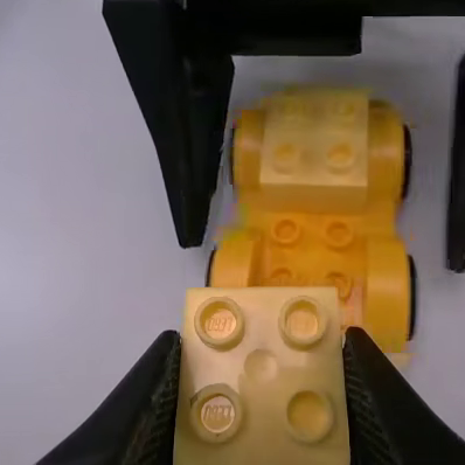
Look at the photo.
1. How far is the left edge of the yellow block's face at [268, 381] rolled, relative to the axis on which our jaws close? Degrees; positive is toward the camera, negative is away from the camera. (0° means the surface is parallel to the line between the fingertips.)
-1
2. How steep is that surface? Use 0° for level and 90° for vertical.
8°.
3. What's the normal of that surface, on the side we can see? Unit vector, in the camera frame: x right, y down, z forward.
(-0.08, -0.34, -0.94)
